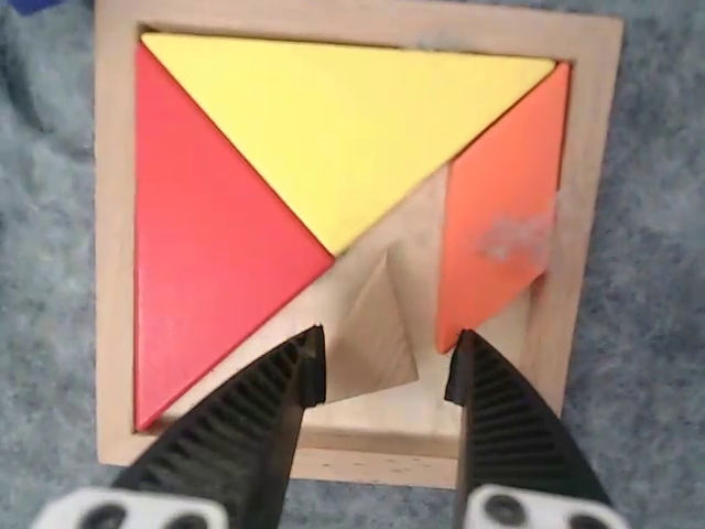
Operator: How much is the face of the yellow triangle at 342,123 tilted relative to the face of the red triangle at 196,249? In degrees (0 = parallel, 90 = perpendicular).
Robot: 1 degree
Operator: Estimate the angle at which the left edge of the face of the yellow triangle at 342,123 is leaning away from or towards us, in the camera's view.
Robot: 2 degrees away
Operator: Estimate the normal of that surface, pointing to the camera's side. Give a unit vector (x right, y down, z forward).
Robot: (-0.01, 0.16, -0.99)
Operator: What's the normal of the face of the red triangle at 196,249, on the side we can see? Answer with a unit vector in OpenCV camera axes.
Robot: (-0.04, 0.17, -0.98)
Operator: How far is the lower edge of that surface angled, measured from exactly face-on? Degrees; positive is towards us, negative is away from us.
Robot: -9
